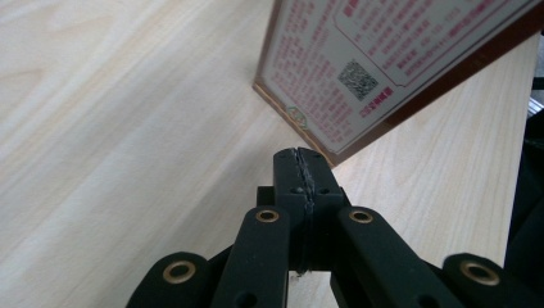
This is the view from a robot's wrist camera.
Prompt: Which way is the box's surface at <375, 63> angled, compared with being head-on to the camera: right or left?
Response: Left

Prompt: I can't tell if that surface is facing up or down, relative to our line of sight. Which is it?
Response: Down

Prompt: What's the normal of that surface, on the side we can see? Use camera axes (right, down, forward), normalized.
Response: x=-0.69, y=0.60, z=-0.41

